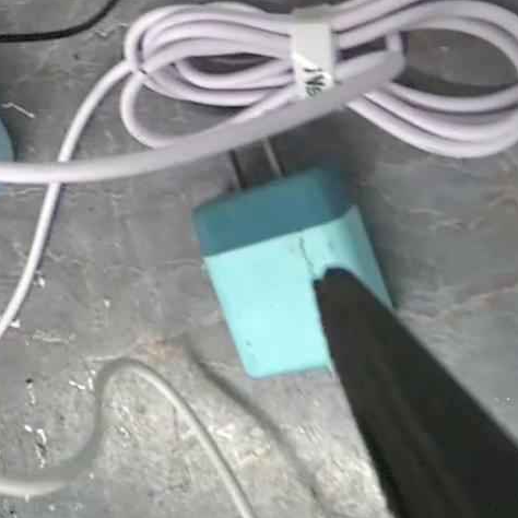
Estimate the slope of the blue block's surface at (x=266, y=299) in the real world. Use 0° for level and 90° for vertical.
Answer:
17°
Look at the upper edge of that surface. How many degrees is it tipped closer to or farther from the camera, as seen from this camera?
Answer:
Closer by 25°
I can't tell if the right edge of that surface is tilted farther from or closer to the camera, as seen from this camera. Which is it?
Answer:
Closer
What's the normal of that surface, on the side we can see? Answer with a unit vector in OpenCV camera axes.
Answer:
[-0.21, 0.37, -0.91]
